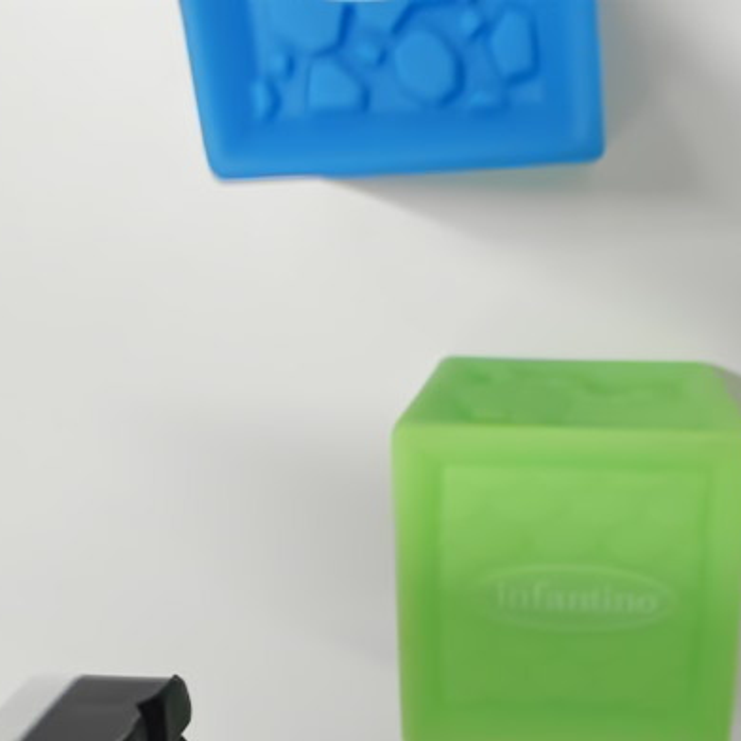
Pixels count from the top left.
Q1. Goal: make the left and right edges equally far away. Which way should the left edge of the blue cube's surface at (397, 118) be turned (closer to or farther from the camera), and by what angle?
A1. Turn it 11° closer to the camera.

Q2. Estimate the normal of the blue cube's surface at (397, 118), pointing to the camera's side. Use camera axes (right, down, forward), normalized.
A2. x=-0.22, y=0.20, z=-0.95

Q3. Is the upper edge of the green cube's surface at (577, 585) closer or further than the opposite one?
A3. Closer.

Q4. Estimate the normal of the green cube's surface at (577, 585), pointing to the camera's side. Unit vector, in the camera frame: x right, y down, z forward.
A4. x=-0.21, y=0.15, z=-0.97

